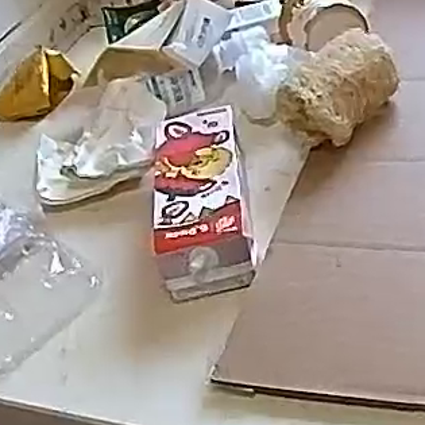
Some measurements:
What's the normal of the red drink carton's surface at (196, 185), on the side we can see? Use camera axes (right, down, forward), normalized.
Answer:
(-0.25, -0.76, -0.59)
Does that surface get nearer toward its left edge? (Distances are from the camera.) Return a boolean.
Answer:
false
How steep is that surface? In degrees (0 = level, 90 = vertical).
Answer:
2 degrees
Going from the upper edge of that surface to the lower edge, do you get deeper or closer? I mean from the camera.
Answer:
closer
